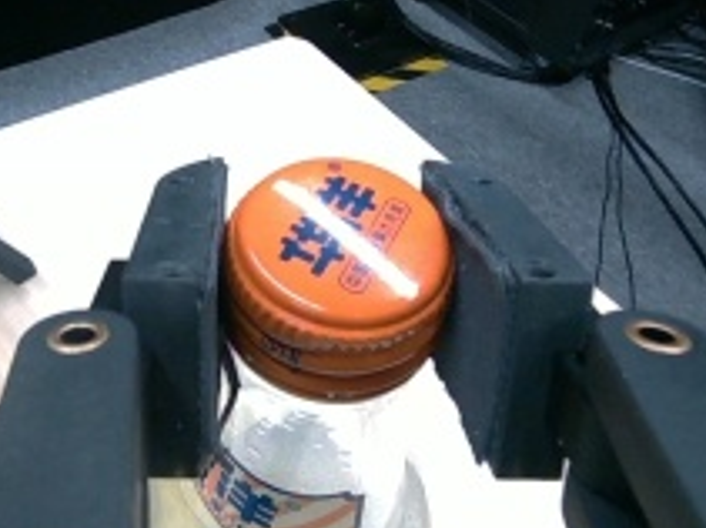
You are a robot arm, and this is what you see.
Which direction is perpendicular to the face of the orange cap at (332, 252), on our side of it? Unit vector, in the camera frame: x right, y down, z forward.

x=0.13, y=-0.60, z=-0.79

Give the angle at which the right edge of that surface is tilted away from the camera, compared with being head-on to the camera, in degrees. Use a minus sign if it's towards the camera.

8

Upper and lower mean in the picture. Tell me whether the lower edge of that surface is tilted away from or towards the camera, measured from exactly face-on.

towards the camera

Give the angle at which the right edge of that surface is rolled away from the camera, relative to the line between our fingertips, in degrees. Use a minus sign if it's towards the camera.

2

